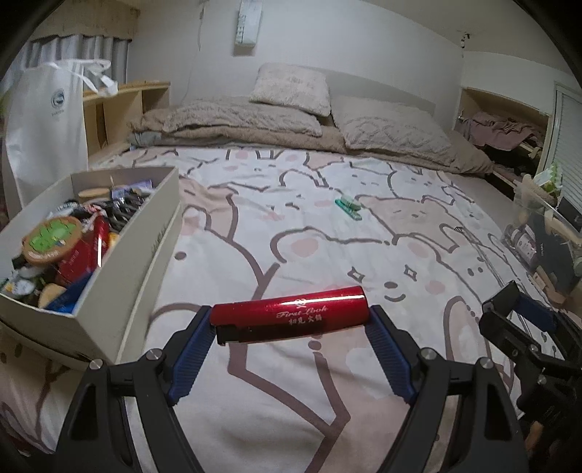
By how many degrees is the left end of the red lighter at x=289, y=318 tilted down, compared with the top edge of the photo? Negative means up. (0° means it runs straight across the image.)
8

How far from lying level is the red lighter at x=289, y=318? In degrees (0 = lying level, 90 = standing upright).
8 deg.

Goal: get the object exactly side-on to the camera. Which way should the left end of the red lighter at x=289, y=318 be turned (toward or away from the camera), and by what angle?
Turn it away from the camera by 1 deg.

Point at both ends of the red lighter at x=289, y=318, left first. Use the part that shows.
x=210, y=326 and x=367, y=303

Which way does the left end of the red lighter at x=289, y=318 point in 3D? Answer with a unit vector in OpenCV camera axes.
x=-0.99, y=0.13, z=-0.07

